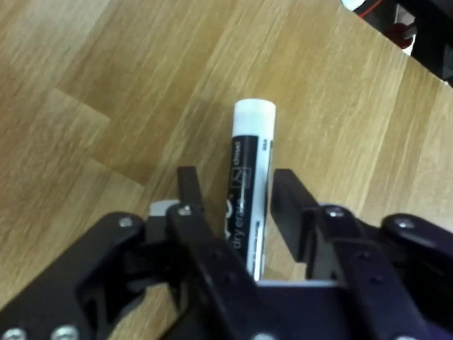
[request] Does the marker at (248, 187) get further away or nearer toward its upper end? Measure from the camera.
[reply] further away
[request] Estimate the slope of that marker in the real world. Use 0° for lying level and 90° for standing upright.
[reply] 2 deg
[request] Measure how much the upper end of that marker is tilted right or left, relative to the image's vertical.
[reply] 3 deg right
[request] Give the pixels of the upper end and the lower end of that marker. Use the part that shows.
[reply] (252, 99) and (244, 278)
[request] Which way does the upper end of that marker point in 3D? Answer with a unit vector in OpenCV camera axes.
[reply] [0.06, -0.98, 0.18]
